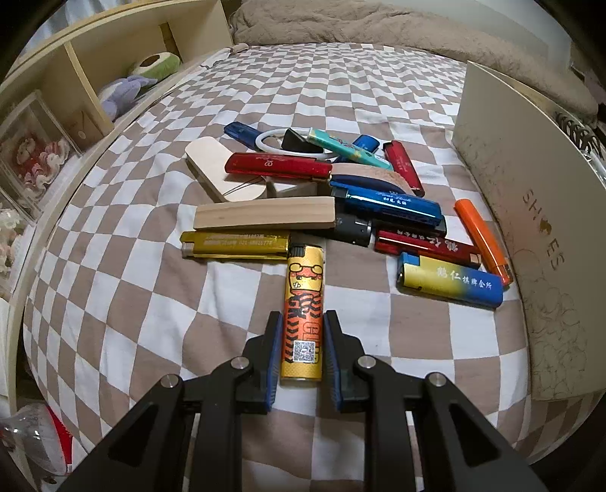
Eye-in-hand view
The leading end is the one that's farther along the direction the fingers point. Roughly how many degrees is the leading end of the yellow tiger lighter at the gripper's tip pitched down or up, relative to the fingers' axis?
up by 48 degrees
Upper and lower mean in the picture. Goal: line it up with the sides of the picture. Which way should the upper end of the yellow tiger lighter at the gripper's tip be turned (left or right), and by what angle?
turn it left by 3 degrees
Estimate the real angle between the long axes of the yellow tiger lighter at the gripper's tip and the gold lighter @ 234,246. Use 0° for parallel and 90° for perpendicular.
90 degrees
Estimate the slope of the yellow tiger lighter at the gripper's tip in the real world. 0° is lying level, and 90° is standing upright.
2 degrees
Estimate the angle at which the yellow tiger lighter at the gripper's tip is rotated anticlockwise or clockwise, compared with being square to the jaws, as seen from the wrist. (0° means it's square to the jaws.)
clockwise by 4 degrees
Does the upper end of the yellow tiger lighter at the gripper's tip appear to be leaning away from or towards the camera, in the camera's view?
away
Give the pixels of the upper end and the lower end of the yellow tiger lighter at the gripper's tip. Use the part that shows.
306,243 and 300,381
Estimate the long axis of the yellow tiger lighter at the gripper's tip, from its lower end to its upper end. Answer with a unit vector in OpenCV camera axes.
x=0.04, y=-0.86, z=0.50
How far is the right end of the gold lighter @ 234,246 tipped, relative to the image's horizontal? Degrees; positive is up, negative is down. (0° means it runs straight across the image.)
-1
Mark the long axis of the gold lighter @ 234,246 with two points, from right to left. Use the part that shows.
290,247 and 180,245
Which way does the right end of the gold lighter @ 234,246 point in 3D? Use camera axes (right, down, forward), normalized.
x=1.00, y=0.03, z=-0.04
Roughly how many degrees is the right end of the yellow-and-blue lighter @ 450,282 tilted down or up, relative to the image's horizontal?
down by 15 degrees
